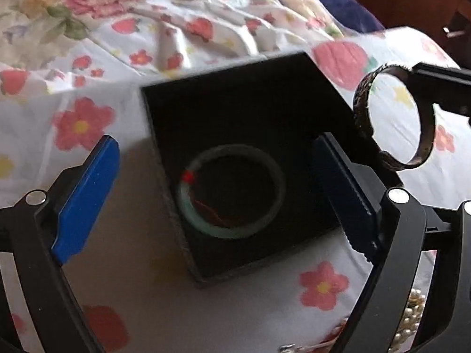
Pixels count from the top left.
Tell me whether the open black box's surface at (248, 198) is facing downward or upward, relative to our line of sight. up
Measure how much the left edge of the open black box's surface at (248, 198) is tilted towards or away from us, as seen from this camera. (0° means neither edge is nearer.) towards by 9°
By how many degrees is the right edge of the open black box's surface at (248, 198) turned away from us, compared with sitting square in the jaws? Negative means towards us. 3
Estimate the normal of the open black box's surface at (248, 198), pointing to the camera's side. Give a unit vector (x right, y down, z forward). (0.12, -0.35, -0.93)
